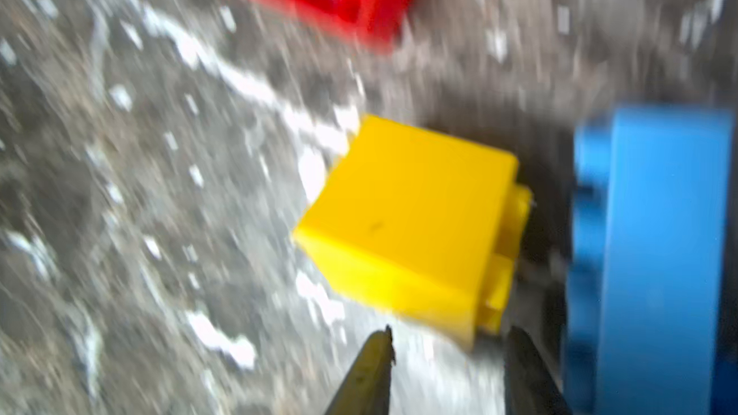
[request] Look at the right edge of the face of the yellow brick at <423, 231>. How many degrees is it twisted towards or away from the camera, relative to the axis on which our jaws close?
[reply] Towards by 4°.
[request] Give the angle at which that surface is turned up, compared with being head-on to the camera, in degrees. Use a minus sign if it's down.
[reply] 23
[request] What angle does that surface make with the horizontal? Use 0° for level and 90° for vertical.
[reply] 39°.
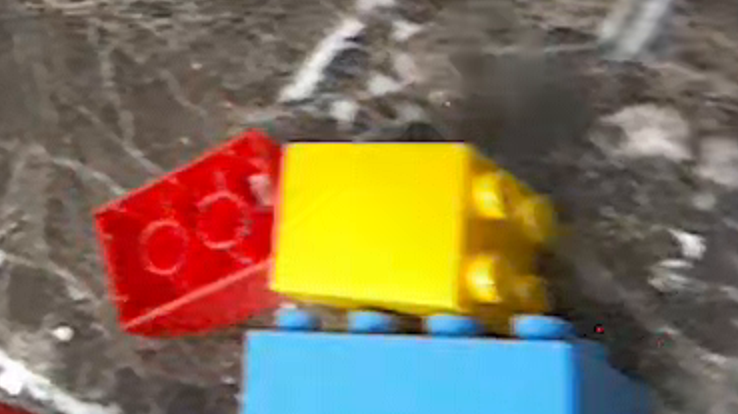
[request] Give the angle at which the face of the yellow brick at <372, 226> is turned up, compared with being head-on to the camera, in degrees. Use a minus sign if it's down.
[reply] 17
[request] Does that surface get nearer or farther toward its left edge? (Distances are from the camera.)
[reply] Farther.
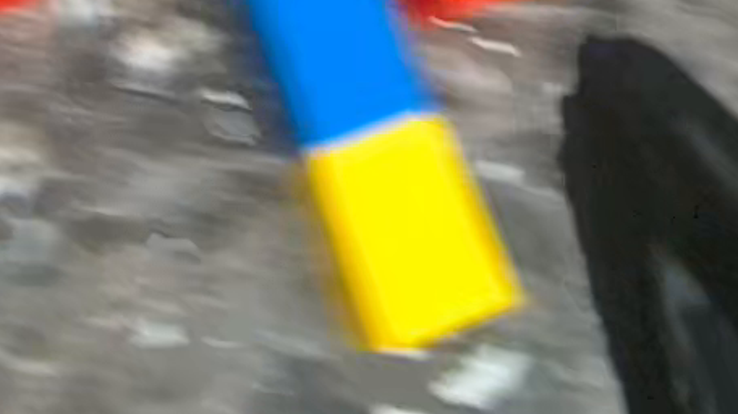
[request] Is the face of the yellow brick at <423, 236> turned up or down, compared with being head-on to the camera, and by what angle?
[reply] Up by 6°.
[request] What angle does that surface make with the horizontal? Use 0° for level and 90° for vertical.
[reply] 1°.
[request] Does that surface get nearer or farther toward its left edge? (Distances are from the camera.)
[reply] Nearer.
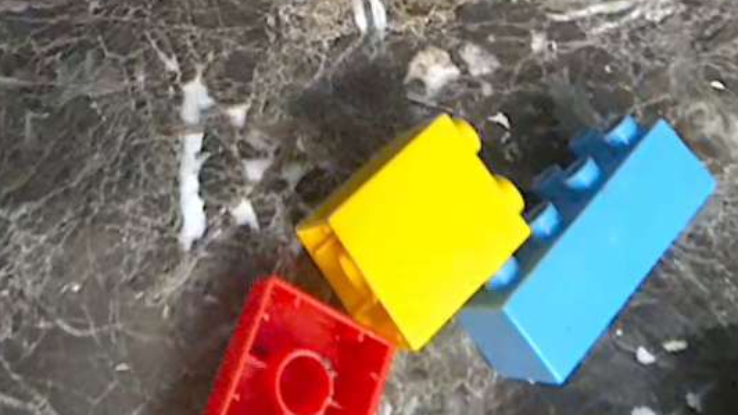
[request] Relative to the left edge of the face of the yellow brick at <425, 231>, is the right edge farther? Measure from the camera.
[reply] Yes.
